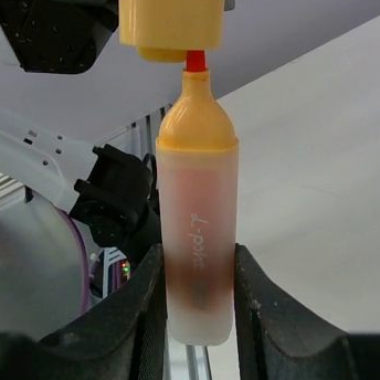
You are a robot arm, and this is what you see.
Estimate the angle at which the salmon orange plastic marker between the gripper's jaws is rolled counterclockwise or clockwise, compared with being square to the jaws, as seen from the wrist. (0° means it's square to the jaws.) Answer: CCW by 1 degree
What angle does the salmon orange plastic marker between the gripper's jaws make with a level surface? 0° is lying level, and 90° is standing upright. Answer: 55 degrees
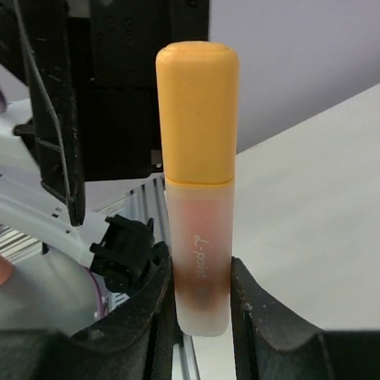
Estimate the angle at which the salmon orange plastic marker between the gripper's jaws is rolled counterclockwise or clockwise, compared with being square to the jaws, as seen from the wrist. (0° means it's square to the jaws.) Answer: CW by 1 degree
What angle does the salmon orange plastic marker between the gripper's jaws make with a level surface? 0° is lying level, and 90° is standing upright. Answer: 61 degrees
